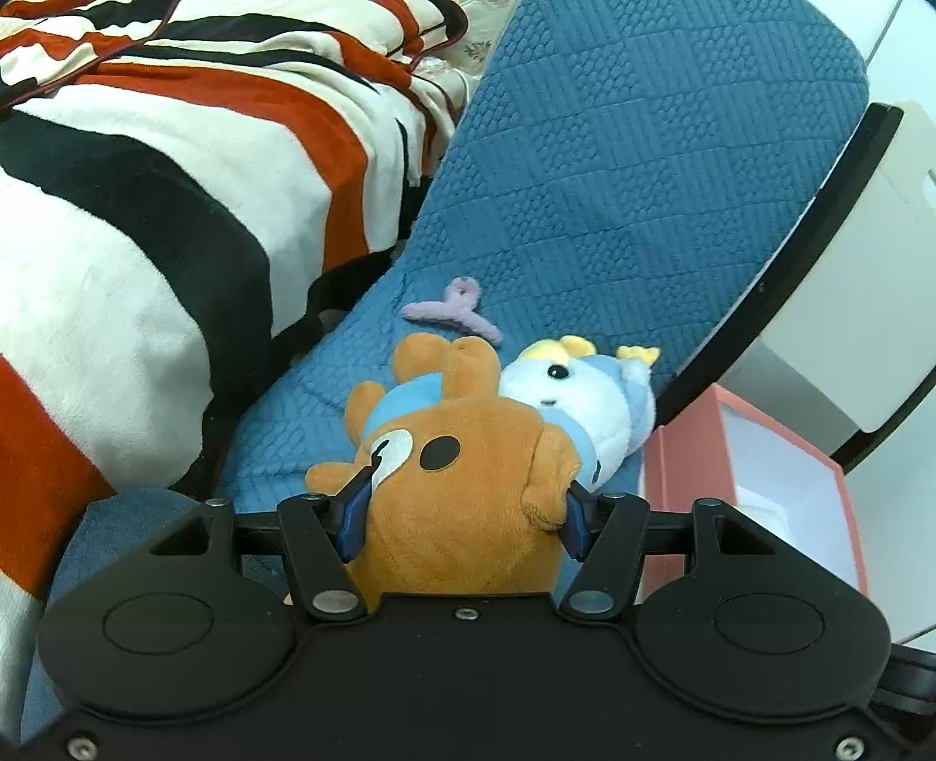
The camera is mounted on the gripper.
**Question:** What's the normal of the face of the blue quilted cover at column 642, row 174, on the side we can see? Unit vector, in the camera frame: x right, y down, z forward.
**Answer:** x=-0.34, y=0.56, z=-0.76

